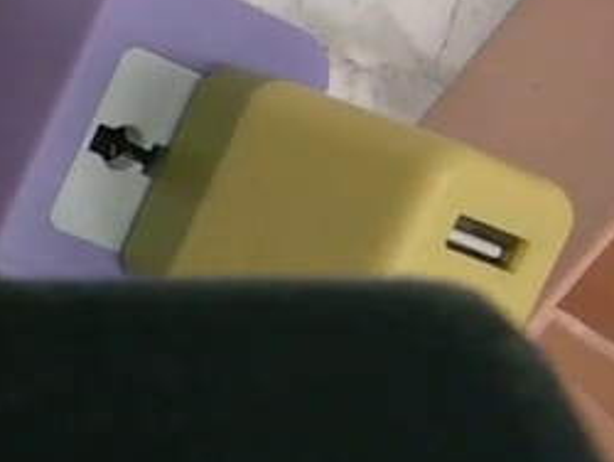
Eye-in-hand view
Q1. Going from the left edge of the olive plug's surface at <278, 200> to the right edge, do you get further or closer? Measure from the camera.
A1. closer

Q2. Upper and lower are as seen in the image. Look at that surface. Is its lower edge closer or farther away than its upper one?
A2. closer

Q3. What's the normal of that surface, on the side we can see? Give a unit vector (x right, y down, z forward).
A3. x=-0.63, y=-0.25, z=-0.74

